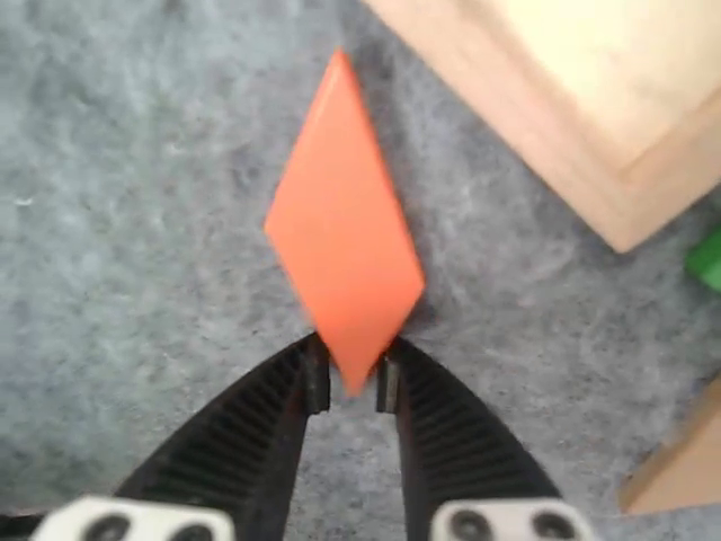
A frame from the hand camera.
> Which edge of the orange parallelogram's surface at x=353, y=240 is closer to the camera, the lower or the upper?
Upper
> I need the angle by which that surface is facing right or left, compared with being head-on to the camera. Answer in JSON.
{"direction": "left", "degrees": 6}
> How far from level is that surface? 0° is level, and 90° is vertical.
3 degrees
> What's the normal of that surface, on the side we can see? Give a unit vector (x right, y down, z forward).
(-0.09, 0.50, -0.86)
